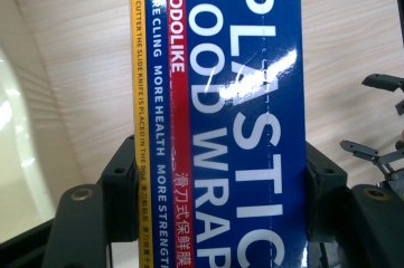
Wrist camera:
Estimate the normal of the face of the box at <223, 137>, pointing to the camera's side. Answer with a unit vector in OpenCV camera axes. (0.11, 0.00, -0.99)
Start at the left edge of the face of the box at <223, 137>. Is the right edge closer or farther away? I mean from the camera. Farther away.
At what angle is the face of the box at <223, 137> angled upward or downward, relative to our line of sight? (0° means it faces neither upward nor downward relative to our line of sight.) Downward by 1 degree.
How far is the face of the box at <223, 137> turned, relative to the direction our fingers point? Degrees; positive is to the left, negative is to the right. -3
